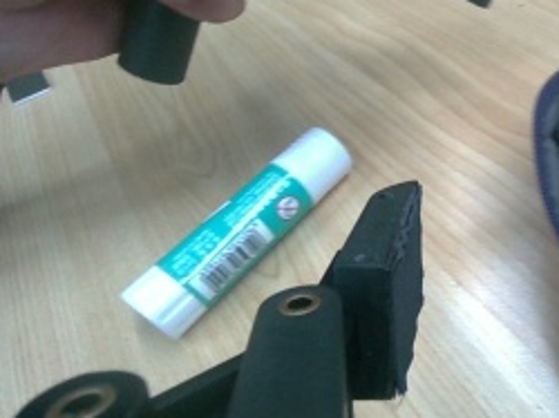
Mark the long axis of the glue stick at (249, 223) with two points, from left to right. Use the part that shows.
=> (148, 321) and (336, 139)
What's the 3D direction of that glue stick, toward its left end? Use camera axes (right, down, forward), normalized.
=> x=-0.67, y=0.70, z=-0.25
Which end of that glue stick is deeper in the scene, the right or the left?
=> The right end
